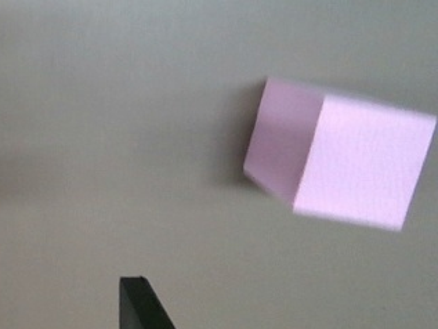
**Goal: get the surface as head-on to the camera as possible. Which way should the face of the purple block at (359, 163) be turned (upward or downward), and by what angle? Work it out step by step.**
Normal (right, down, forward): [0.34, 0.29, -0.89]
Result: Turn it upward by 19 deg

